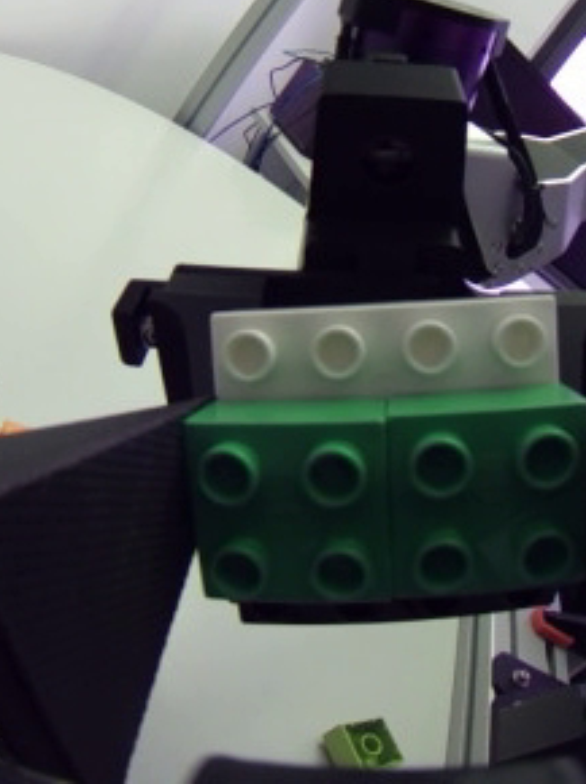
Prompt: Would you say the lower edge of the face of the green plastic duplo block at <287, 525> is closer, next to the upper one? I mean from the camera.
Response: No

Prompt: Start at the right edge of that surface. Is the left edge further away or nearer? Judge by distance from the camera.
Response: Further away

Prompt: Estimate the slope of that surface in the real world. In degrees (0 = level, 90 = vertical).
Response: 74°

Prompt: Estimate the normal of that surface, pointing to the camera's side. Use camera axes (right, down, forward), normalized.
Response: x=-0.14, y=0.16, z=-0.98

